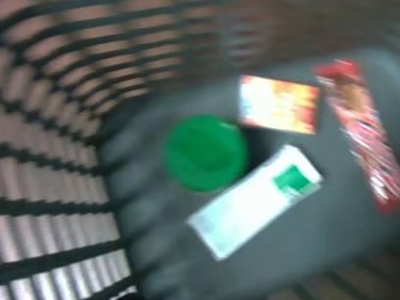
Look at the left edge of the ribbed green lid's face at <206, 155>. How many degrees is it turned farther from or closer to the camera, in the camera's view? Farther by 1 degree
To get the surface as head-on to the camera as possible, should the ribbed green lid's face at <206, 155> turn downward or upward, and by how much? Turn it down by 9 degrees
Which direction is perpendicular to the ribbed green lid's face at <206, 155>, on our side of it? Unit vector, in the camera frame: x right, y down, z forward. (-0.03, -0.17, -0.99)
